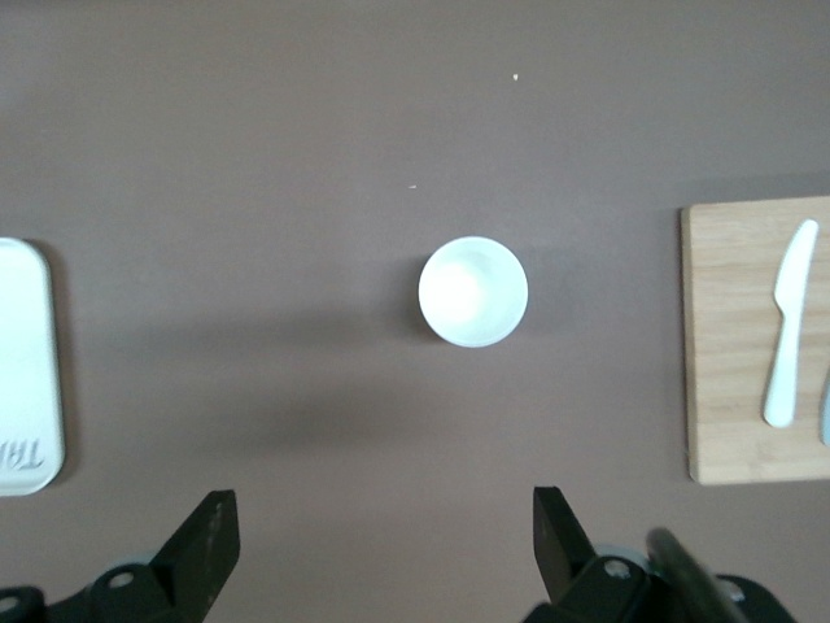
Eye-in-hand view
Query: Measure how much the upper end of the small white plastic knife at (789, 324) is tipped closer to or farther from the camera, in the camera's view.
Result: 0°.
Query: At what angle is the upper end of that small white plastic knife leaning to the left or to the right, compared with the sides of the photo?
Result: 6° right.
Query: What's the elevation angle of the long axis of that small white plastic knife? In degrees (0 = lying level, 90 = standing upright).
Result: 1°.
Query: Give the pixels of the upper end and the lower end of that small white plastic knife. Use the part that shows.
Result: (800, 220) and (778, 427)
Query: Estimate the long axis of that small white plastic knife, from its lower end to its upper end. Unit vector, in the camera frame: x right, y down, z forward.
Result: [0.08, -1.00, -0.03]
